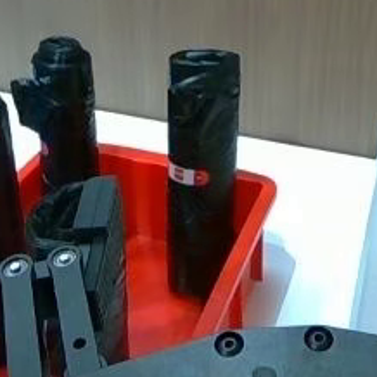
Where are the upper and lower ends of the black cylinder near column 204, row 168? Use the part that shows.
column 210, row 50 and column 198, row 296
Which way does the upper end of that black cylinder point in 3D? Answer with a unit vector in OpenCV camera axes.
x=0.03, y=-0.88, z=-0.47
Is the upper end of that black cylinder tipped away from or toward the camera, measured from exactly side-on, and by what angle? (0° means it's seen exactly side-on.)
Toward by 27°
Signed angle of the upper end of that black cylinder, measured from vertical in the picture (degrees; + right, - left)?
3
